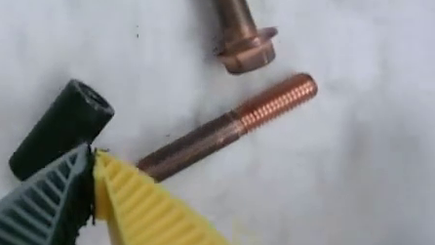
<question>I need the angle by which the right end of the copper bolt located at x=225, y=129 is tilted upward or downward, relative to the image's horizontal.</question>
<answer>29° upward.</answer>
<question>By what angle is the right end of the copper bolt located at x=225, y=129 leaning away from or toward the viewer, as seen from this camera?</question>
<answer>8° away from the viewer.</answer>
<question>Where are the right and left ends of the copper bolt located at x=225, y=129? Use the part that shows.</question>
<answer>x=314, y=80 and x=141, y=175</answer>
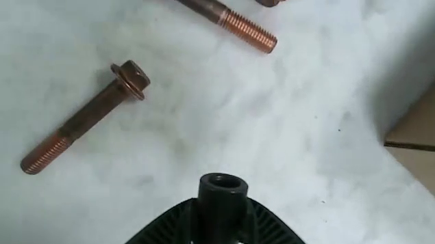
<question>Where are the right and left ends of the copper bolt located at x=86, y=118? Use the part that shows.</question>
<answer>x=141, y=70 and x=24, y=172</answer>
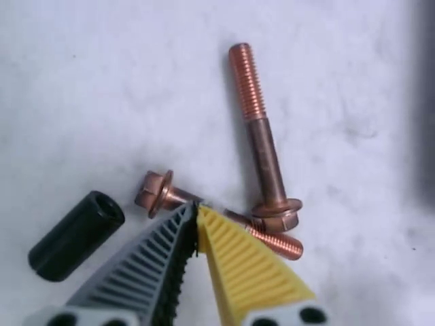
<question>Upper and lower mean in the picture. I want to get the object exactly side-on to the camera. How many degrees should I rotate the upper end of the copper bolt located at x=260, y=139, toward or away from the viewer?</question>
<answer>Turn it 3° away from the viewer.</answer>
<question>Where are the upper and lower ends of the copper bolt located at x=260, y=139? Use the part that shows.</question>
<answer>x=237, y=44 and x=282, y=231</answer>
